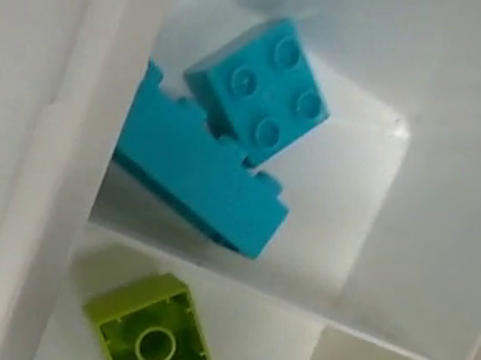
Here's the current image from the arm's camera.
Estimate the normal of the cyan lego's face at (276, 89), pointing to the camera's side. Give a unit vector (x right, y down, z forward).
(0.41, 0.08, -0.91)
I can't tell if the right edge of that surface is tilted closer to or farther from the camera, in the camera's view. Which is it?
farther
